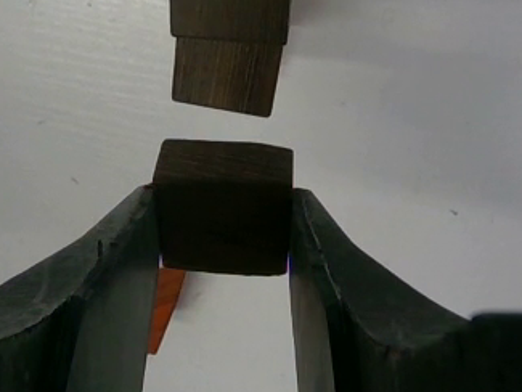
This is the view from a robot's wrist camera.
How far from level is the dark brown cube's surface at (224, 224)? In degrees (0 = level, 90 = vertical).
3 degrees

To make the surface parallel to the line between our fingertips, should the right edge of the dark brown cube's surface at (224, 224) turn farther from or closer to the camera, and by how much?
turn it farther from the camera by 4 degrees

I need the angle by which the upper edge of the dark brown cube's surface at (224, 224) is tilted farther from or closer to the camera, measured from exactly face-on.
closer by 38 degrees

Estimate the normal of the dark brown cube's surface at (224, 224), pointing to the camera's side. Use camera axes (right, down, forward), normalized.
(-0.05, 0.58, -0.81)

